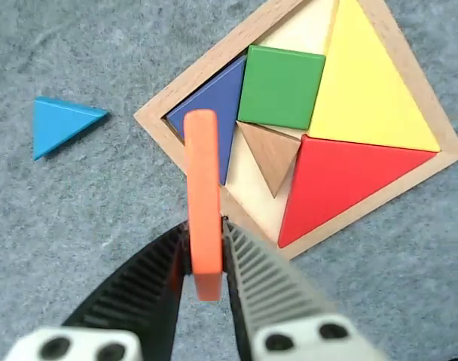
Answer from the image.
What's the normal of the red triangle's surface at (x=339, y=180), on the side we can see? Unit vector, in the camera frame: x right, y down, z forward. [0.03, 0.43, -0.90]
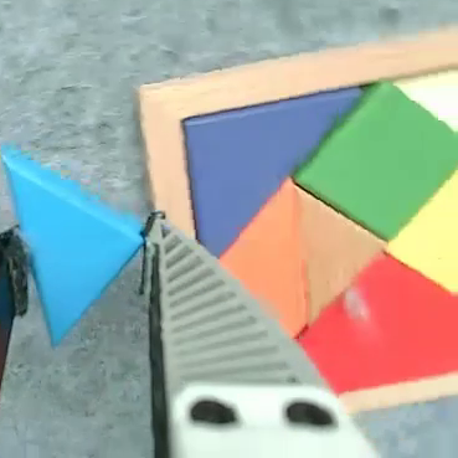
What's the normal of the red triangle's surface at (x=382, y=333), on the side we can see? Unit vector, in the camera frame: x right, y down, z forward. [0.25, 0.43, -0.86]
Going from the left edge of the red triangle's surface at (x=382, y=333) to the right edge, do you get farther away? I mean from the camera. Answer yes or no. Yes.
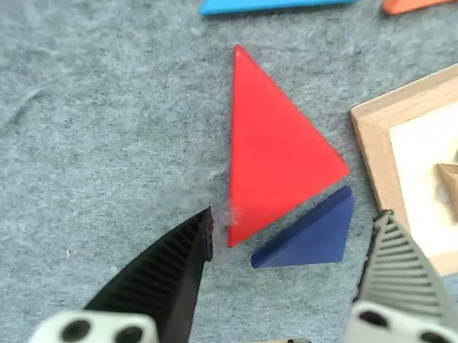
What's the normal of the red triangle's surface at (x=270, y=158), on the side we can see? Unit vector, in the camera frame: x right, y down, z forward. [0.02, 0.61, -0.79]
